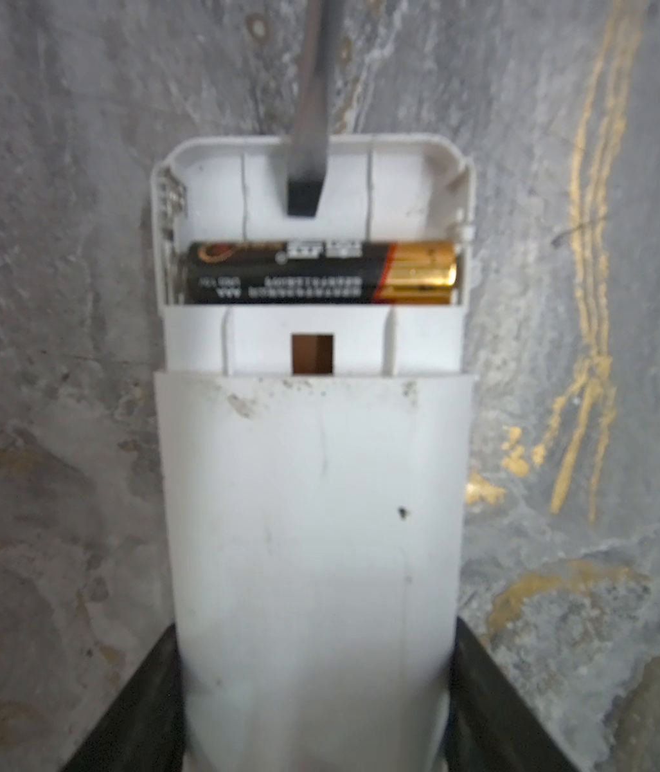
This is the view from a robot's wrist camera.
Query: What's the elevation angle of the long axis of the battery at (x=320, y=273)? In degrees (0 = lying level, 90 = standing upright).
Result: 1°.
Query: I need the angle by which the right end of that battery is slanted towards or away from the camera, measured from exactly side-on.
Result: 1° away.
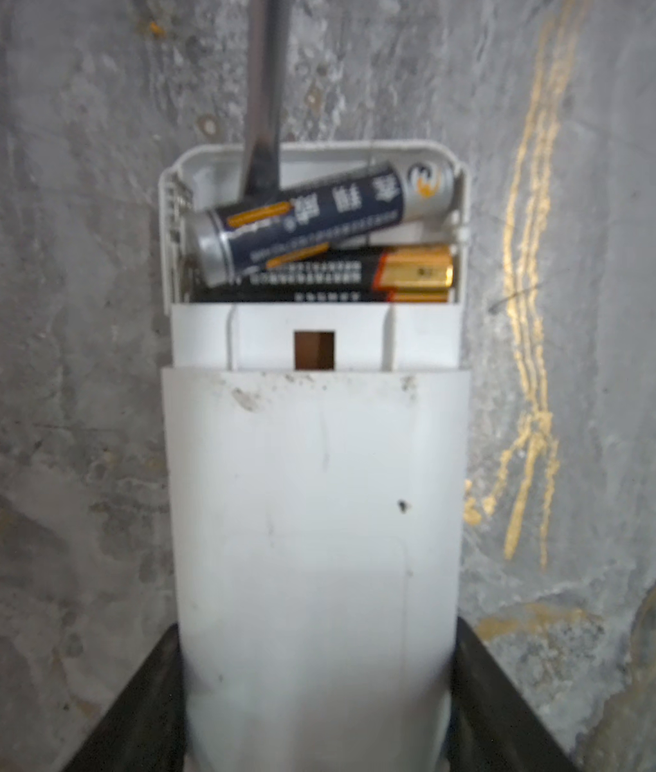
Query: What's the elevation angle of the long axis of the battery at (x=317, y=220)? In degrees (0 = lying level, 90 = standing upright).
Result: 14°.
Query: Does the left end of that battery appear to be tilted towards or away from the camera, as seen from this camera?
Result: Towards.
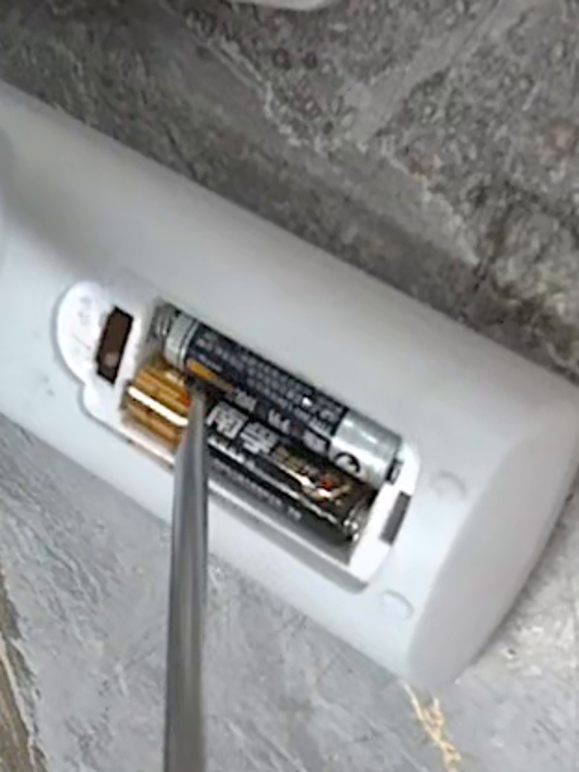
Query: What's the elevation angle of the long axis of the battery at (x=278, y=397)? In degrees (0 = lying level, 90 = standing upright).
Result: 0°.
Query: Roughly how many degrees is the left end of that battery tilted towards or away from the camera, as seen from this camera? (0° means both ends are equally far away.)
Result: 24° away.
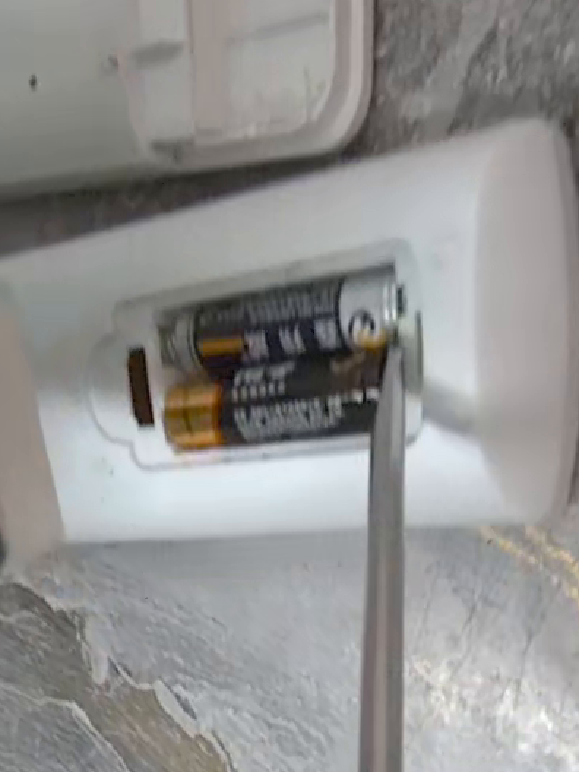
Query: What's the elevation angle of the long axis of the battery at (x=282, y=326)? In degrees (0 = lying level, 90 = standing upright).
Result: 2°.
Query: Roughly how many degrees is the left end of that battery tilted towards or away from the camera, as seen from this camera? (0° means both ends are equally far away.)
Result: 35° away.
